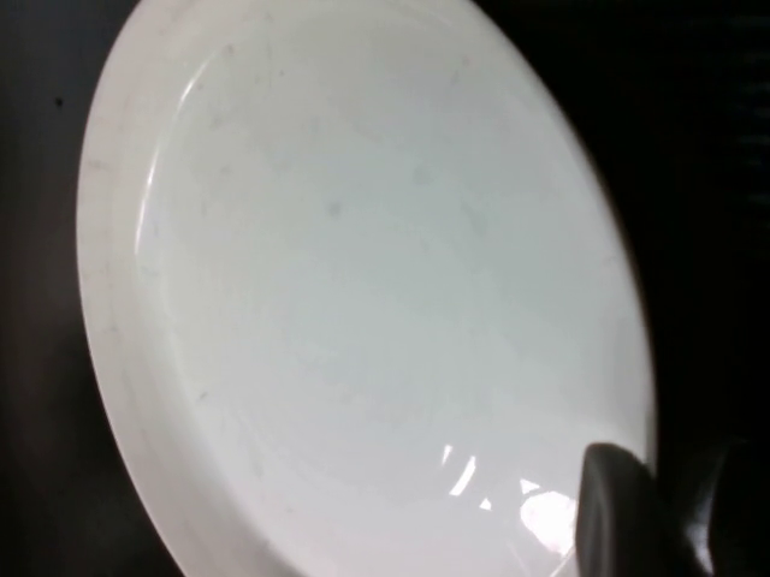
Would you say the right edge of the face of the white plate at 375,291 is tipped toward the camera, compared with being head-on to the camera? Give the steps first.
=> Normal (right, down, forward): [-0.64, 0.21, -0.74]
Result: yes
